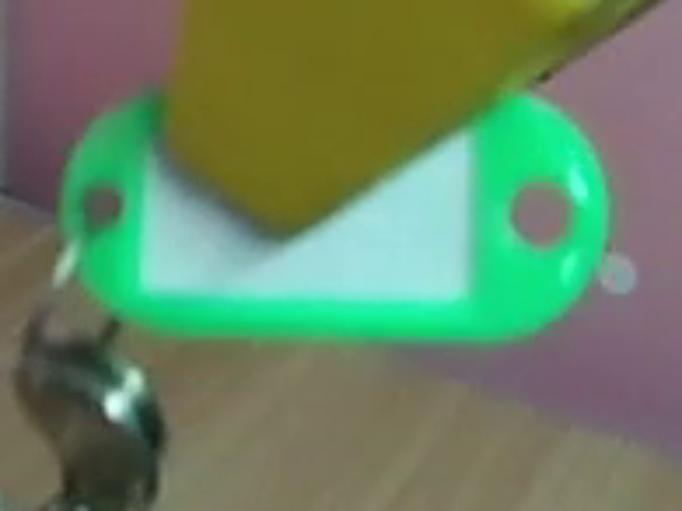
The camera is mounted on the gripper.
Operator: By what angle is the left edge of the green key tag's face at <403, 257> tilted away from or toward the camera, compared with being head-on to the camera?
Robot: 3 degrees away from the camera
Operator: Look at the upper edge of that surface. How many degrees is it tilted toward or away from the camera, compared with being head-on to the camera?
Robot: 2 degrees toward the camera
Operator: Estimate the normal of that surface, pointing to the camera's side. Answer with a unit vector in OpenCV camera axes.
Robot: x=-0.10, y=0.04, z=-0.99
